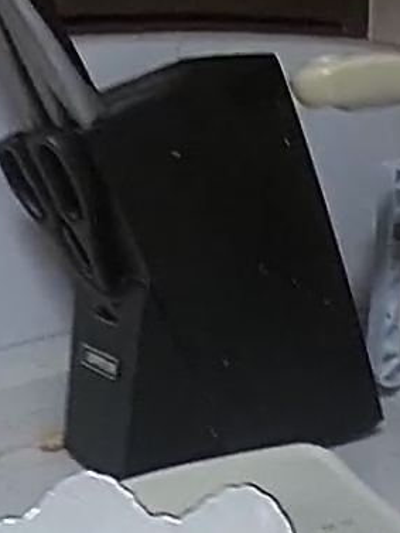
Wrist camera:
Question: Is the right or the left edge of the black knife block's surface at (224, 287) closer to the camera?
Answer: the left edge

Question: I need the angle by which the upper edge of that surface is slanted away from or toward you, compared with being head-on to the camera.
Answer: 14° toward me

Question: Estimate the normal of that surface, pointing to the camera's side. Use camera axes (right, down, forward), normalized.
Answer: (0.47, 0.18, -0.86)

